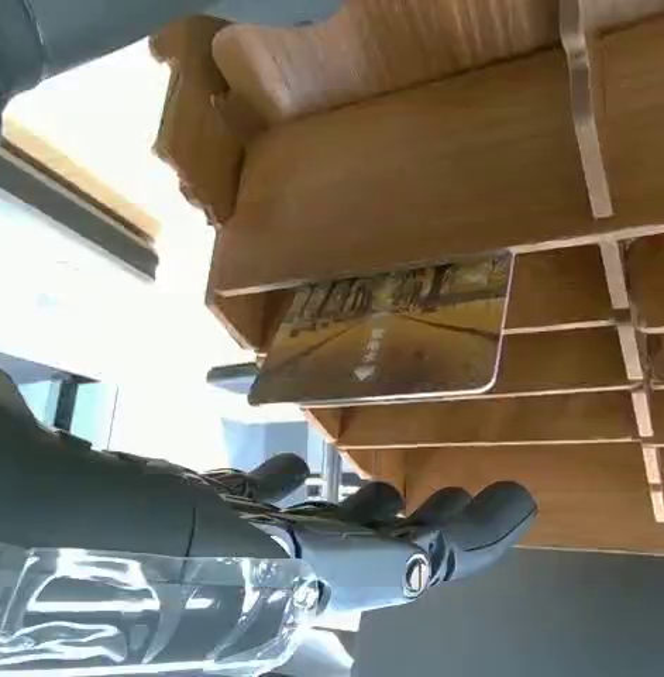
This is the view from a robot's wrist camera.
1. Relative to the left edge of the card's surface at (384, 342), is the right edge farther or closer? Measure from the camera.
Closer.
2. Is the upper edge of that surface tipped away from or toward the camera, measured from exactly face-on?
Away.
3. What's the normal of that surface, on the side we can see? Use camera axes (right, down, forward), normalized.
x=-0.43, y=-0.69, z=-0.59
